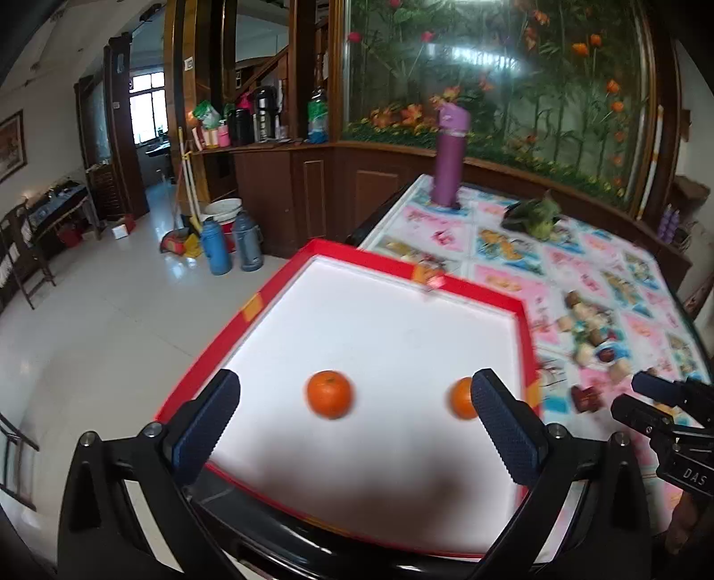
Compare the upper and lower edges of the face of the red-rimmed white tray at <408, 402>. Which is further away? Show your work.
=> Normal (right, down, forward): [0.08, -0.77, -0.63]
Result: the upper edge
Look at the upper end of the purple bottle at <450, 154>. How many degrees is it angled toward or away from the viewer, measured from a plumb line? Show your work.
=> Ends: upper <456, 103>; lower <443, 206>
Axis, lower to upper (right, down, forward): [0.01, -0.77, -0.63]
Up: [0.08, -0.77, -0.63]
Result: 2 degrees toward the viewer
